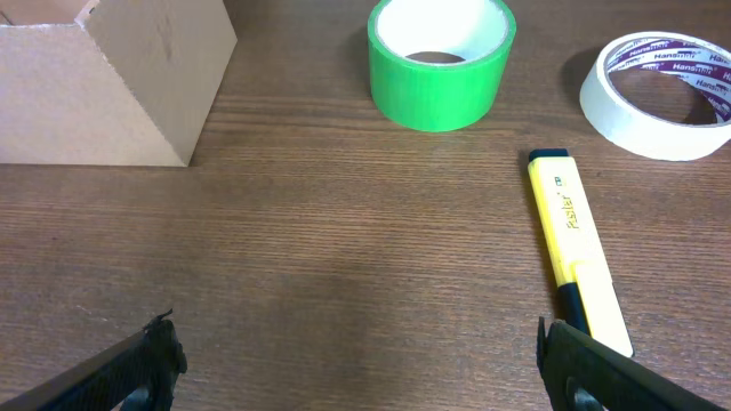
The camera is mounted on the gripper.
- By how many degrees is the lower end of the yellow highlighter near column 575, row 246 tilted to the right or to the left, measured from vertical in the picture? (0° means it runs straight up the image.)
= 16° to the right
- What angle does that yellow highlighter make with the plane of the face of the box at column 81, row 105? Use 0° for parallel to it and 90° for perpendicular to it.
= 88°
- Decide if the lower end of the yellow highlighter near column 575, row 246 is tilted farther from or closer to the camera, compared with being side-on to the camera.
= closer to the camera
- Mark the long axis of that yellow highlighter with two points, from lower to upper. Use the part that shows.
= column 607, row 358 and column 545, row 147
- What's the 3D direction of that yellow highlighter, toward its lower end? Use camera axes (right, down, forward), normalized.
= (-0.02, 0.86, -0.52)
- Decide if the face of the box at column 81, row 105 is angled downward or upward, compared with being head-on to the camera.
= downward
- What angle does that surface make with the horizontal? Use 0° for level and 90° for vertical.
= 90°
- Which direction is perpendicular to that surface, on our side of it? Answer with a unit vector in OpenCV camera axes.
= (-0.05, 0.86, -0.50)
